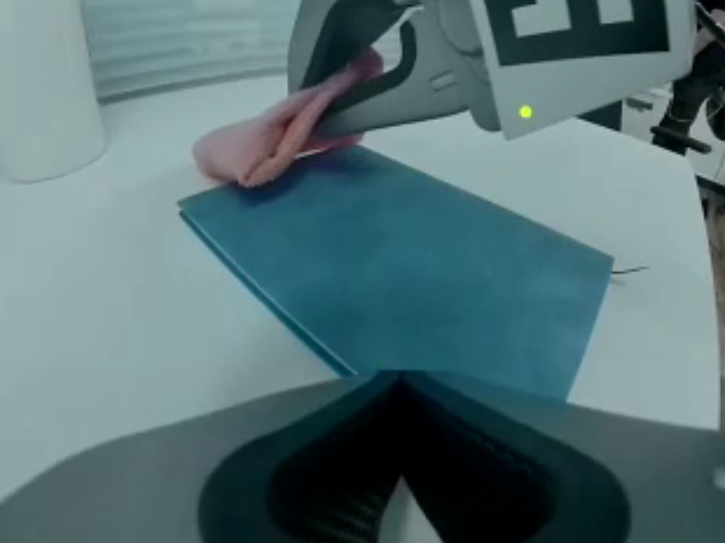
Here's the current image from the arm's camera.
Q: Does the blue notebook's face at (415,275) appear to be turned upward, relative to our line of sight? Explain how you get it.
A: Normal (right, down, forward): [0.04, -0.71, -0.70]
Result: Yes.
